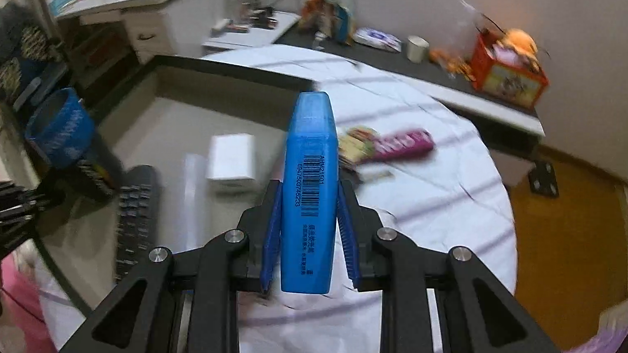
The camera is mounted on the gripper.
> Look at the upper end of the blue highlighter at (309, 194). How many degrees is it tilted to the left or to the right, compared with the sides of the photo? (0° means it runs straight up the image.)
1 degree right
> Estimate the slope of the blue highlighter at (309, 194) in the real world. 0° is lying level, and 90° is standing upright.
12 degrees
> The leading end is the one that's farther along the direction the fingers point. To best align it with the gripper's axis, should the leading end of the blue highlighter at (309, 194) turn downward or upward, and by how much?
Turn it 44 degrees down
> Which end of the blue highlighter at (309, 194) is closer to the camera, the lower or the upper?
Lower
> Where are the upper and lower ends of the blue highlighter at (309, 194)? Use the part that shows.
(310, 92) and (307, 294)
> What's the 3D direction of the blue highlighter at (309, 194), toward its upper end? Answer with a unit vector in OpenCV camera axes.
(0.01, -0.95, 0.33)
